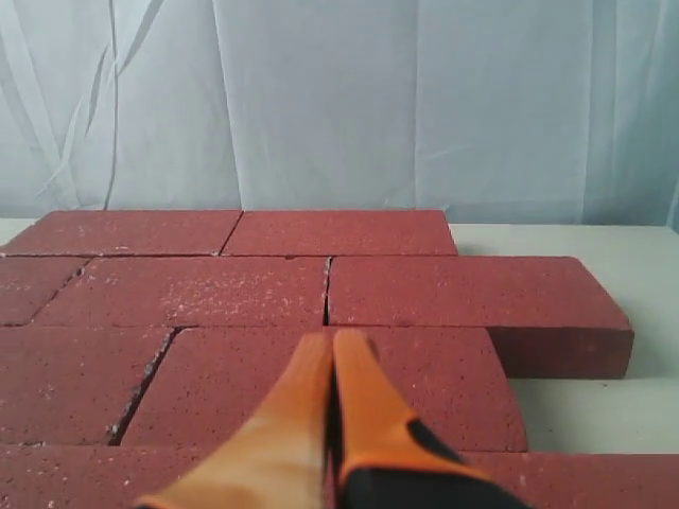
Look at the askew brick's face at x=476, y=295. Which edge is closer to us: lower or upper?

Lower

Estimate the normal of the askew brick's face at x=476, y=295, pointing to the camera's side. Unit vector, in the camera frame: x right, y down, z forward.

(-0.02, -0.88, -0.47)

